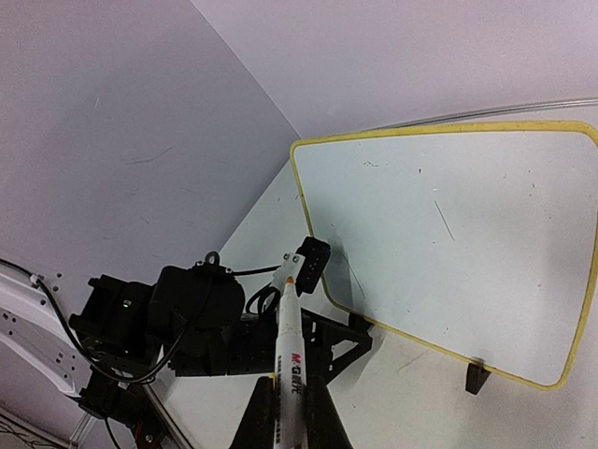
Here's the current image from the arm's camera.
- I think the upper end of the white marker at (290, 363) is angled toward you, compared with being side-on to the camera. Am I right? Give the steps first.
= Ends: upper (290, 277); lower (290, 448)
Axis, lower to upper (right, down, forward): [-0.02, -0.40, 0.92]
Result: Nope
